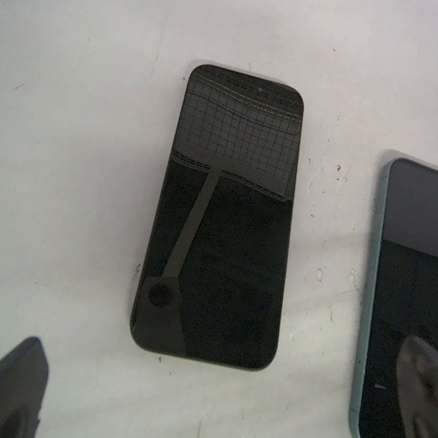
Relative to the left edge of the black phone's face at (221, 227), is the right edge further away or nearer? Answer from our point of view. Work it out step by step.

Normal (right, down, forward): x=0.19, y=-0.18, z=-0.97
Result: Further away

